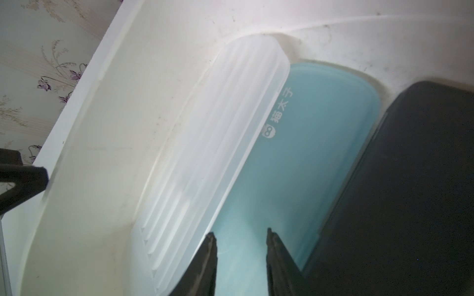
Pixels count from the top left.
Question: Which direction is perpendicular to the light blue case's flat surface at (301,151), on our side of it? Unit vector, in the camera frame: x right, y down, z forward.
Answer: [-0.46, -0.17, -0.87]

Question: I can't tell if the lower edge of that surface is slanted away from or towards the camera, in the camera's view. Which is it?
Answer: Towards.

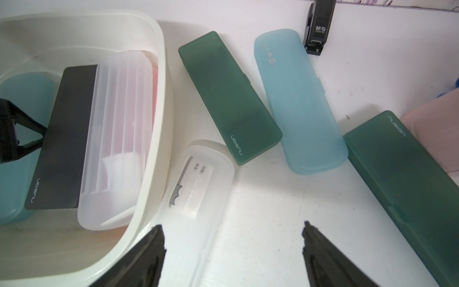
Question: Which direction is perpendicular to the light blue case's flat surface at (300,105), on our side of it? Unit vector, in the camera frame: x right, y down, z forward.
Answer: [-0.06, -0.28, -0.96]

